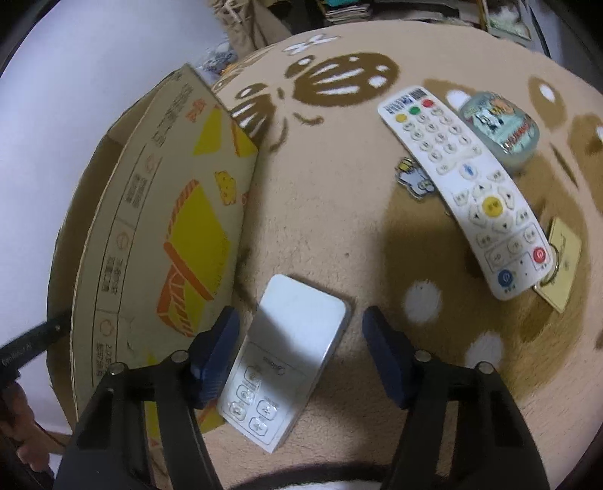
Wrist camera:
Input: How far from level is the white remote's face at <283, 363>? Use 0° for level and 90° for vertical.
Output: 2 degrees
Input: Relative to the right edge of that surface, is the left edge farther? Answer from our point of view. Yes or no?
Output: yes
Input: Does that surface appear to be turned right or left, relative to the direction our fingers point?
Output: left
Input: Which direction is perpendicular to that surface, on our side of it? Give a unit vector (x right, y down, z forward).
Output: (-0.41, -0.36, -0.84)
